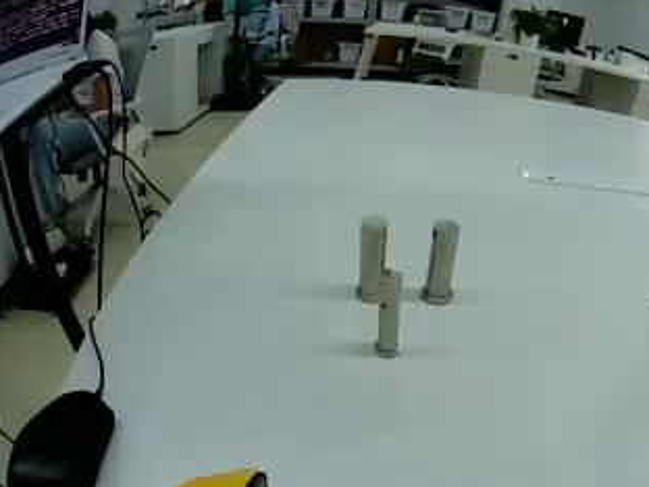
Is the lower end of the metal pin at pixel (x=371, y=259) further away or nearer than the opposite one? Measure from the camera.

Further away.

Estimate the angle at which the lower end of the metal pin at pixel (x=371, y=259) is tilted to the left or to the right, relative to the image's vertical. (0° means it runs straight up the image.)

4 deg to the left.

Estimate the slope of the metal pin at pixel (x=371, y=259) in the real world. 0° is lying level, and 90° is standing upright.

88 deg.

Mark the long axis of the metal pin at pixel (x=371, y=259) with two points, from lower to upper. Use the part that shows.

(x=369, y=302) and (x=375, y=216)

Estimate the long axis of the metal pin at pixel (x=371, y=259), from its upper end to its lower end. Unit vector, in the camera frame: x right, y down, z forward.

(-0.01, 0.86, 0.51)

